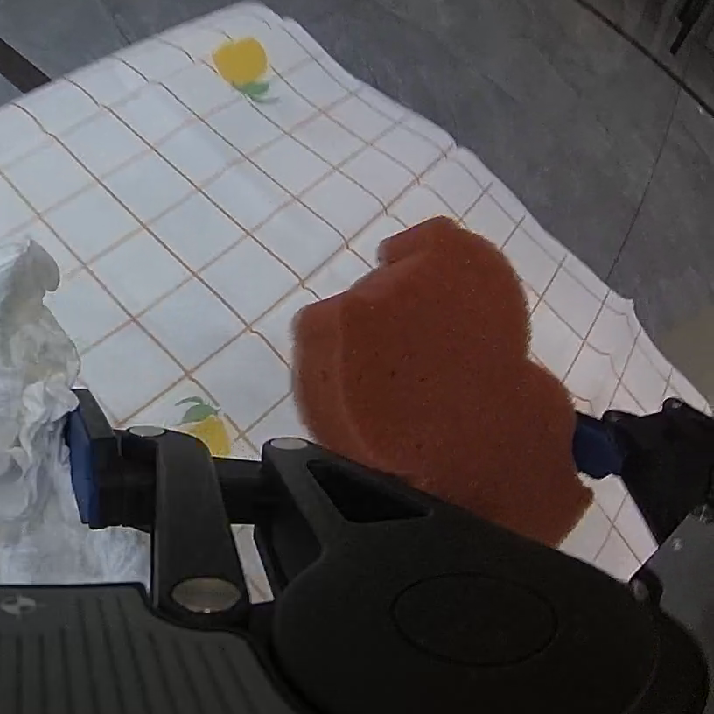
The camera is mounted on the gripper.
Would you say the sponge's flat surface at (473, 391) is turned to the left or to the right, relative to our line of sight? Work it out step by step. Normal (right, down, forward): x=0.51, y=-0.01, z=-0.86
Result: to the right
